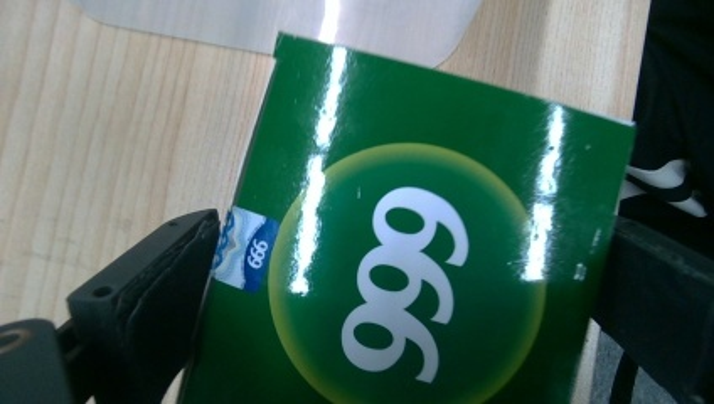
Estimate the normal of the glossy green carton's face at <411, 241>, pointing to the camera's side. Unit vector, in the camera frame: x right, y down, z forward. (-0.02, -0.06, -1.00)
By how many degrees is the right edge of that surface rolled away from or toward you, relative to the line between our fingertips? toward me by 1 degree
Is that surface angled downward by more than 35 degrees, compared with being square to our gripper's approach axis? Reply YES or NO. NO
